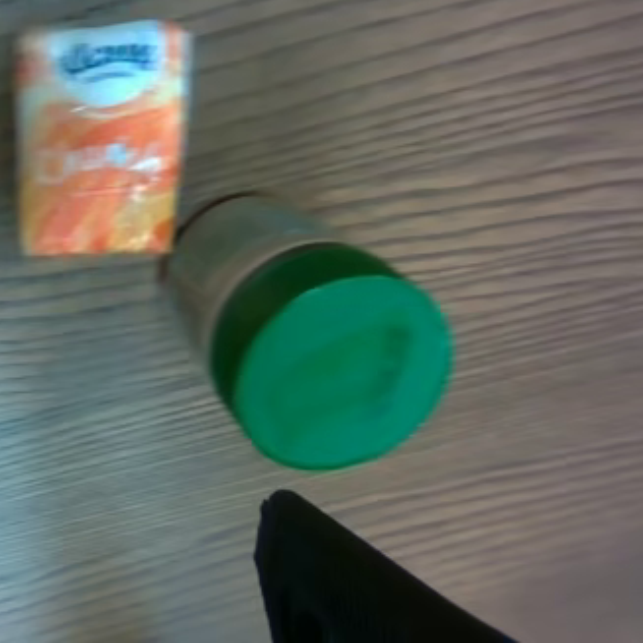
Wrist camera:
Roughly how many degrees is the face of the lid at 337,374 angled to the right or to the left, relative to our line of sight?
29 degrees right

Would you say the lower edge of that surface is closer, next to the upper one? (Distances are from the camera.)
No

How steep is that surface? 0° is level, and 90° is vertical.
4 degrees

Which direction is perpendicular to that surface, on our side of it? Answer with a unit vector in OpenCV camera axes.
(0.42, 0.38, -0.82)

